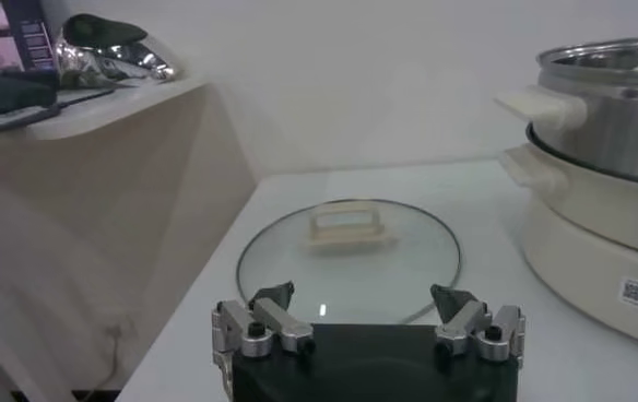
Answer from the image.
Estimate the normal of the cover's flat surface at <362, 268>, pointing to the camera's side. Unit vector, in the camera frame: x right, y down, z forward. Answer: x=-0.13, y=-0.87, z=-0.48
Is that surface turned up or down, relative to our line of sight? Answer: Up.
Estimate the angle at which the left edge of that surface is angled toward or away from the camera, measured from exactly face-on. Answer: 7 degrees away.
